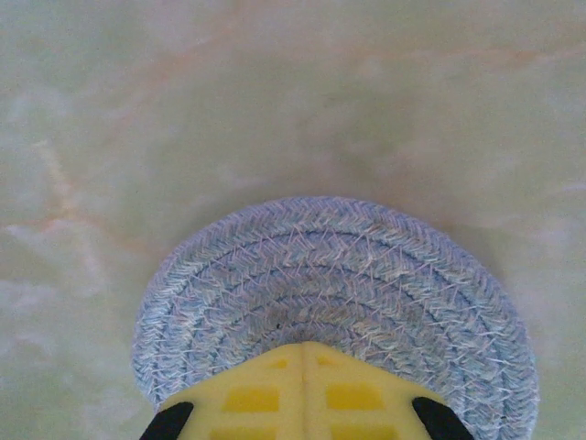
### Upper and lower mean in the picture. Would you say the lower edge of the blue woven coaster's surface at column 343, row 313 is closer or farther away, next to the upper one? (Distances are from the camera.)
Farther away.

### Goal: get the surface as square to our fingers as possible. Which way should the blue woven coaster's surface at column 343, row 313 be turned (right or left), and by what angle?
Turn it right by 7 degrees.

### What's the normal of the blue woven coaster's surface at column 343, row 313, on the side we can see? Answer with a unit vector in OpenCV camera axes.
[-0.13, 0.24, -0.96]

